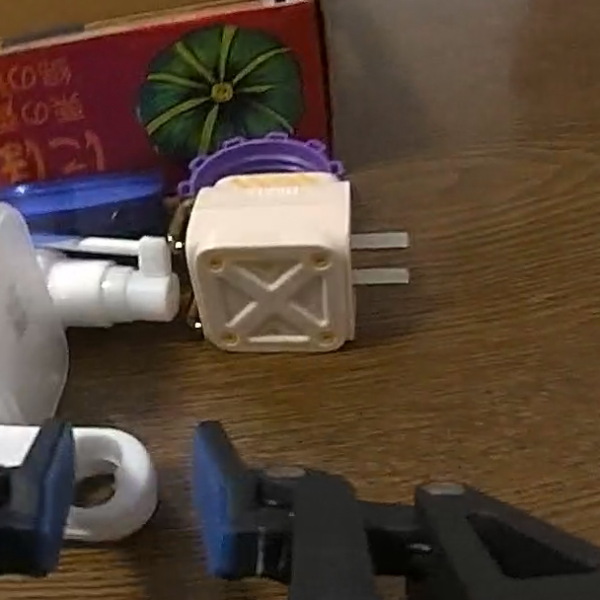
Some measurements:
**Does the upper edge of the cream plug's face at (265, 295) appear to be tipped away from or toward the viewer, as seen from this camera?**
Toward.

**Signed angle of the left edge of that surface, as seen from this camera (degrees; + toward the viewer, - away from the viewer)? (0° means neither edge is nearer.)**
-6

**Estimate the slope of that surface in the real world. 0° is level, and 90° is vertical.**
88 deg.

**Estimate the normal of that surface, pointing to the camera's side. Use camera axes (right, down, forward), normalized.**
(-0.04, 0.64, -0.77)

